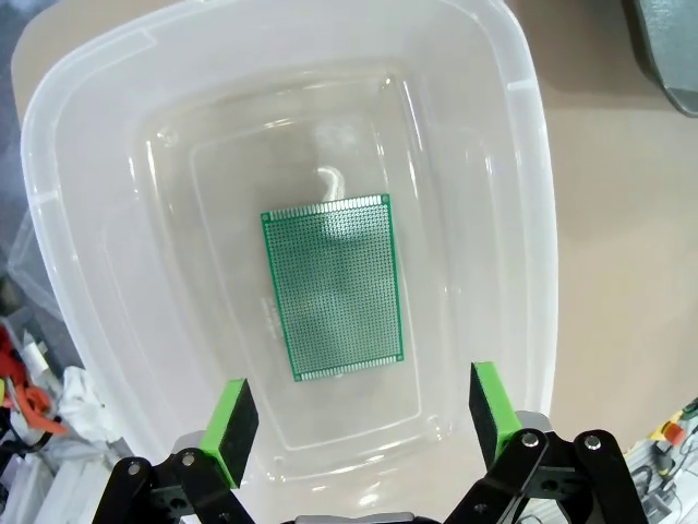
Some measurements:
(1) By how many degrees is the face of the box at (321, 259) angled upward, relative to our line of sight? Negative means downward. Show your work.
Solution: Normal (right, down, forward): [0.16, 0.28, -0.95]
Result: -16
